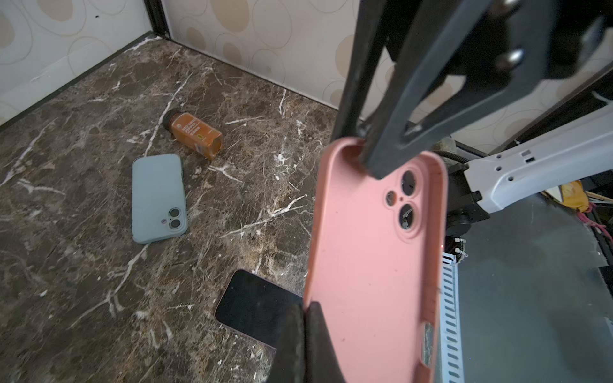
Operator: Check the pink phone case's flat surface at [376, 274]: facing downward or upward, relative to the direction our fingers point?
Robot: up
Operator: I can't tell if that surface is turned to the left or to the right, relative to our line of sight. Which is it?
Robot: right
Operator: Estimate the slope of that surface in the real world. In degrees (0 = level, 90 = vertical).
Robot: 32 degrees
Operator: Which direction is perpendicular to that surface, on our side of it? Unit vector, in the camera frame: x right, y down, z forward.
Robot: x=0.37, y=0.02, z=-0.93
